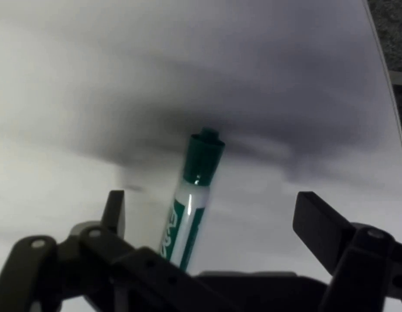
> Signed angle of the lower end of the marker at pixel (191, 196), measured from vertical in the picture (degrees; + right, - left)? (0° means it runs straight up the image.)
-17
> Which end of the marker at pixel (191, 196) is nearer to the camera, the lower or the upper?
The upper end.
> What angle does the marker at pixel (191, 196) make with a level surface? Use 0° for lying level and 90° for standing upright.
2 degrees.
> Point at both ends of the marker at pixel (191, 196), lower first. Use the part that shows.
(170, 265) and (211, 128)
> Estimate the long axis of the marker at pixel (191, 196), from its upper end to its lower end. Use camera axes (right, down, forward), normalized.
x=-0.26, y=0.91, z=0.32
